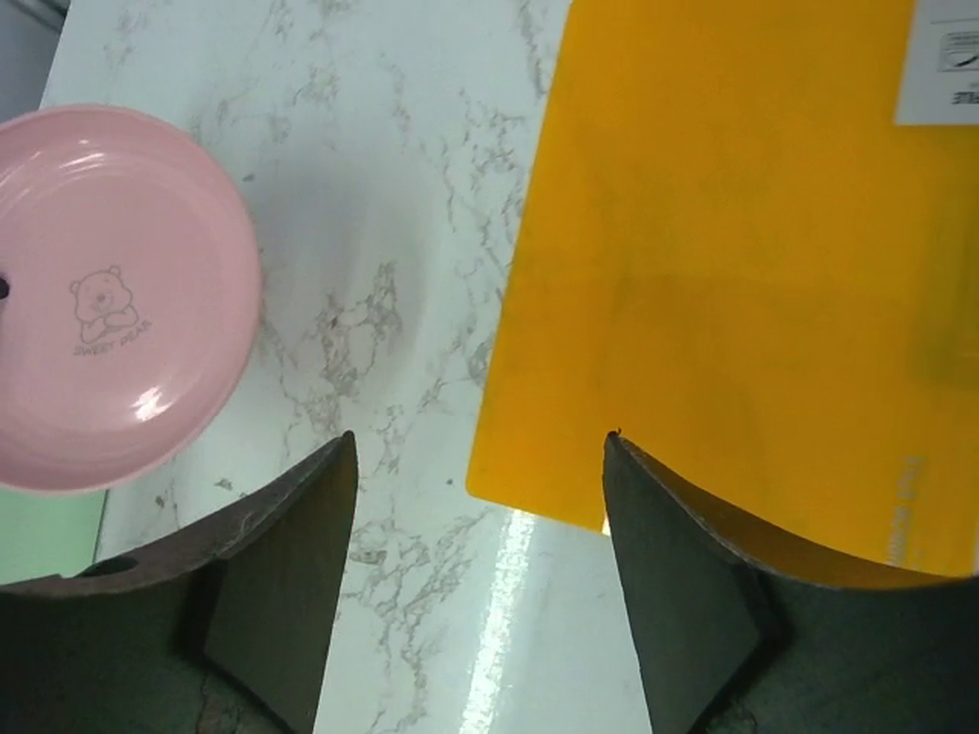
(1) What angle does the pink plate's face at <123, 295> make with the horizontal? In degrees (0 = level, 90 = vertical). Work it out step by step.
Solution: Normal (right, down, forward): x=-0.04, y=0.04, z=-1.00
Up: x=-0.41, y=-0.15, z=-0.90
Result: 24 deg.
